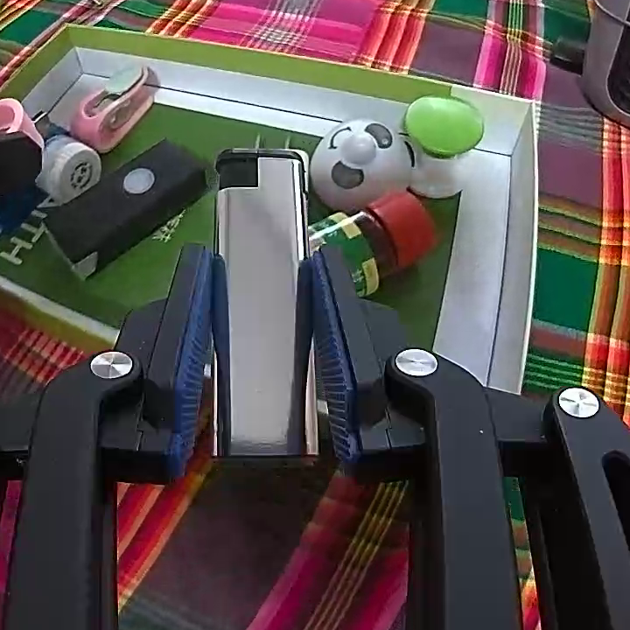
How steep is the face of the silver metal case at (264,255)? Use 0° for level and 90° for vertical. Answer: 9°
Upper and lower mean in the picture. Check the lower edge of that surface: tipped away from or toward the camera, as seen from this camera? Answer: toward
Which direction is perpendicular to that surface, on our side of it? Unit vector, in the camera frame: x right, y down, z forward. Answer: (0.12, -0.32, -0.94)
